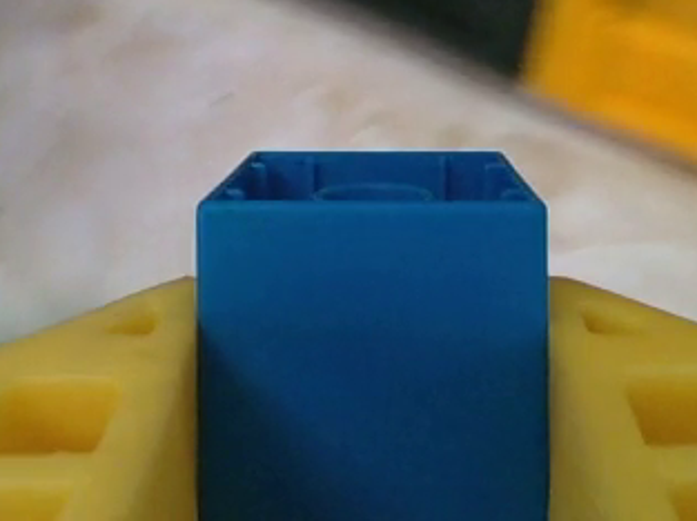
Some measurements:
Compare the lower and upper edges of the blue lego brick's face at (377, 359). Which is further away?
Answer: the lower edge
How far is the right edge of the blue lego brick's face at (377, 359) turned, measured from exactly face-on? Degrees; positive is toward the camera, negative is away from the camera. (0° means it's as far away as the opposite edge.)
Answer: 2
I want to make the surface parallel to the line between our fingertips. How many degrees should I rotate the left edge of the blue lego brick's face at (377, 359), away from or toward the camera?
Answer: turn it toward the camera by 4°
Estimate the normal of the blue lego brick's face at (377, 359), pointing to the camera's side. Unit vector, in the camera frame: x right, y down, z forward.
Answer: (-0.07, 0.27, -0.96)
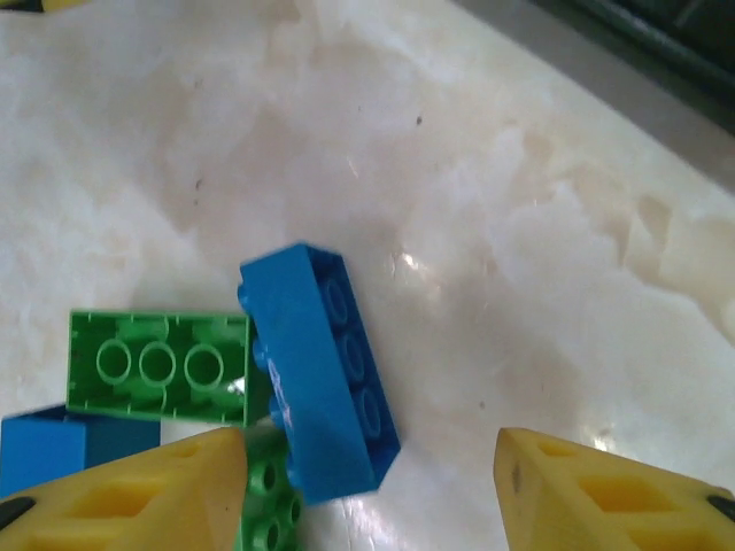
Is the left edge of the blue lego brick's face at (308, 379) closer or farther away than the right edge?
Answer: farther away
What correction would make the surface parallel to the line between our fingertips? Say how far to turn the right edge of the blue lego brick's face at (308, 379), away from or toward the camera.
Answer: turn it away from the camera by 14°
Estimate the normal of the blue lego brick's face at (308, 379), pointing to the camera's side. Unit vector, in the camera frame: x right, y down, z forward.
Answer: (-0.23, -0.06, -0.97)
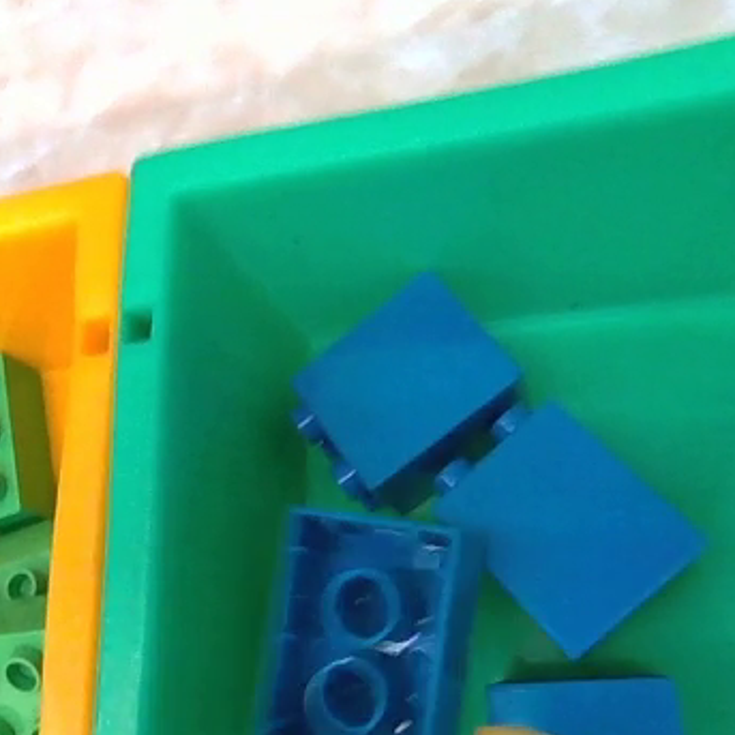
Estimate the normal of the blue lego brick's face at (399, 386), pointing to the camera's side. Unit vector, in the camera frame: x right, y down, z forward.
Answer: (-0.23, -0.30, -0.93)
